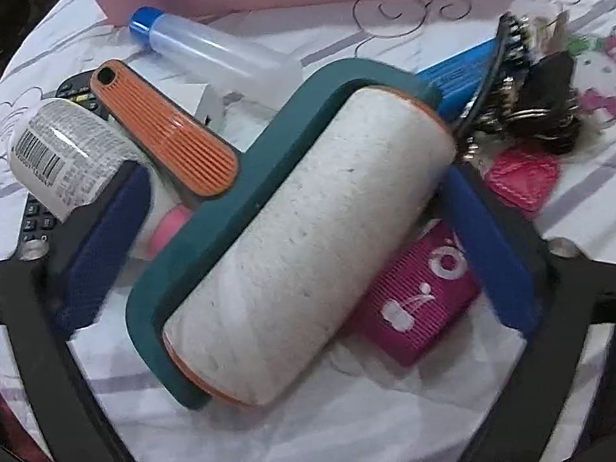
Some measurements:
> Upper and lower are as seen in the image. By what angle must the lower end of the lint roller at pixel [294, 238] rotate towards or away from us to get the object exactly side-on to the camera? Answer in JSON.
{"turn": "none", "degrees": 0}
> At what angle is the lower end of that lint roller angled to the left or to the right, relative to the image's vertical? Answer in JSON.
{"direction": "left", "degrees": 39}
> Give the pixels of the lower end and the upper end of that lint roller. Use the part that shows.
[160, 386] and [414, 73]
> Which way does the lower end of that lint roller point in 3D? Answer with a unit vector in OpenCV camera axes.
(-0.61, 0.79, -0.03)
